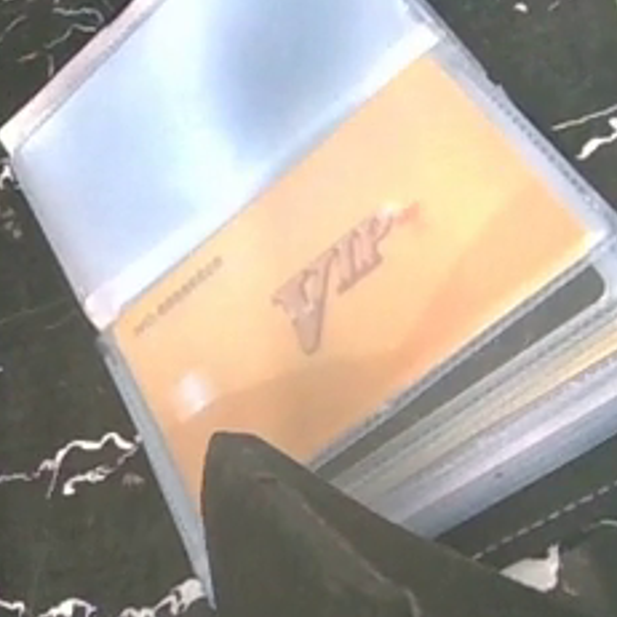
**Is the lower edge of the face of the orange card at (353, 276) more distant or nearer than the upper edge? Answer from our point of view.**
nearer

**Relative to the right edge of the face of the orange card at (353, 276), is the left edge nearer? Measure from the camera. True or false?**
false

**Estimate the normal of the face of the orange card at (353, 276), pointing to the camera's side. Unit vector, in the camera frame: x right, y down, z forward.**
x=-0.49, y=-0.29, z=-0.82

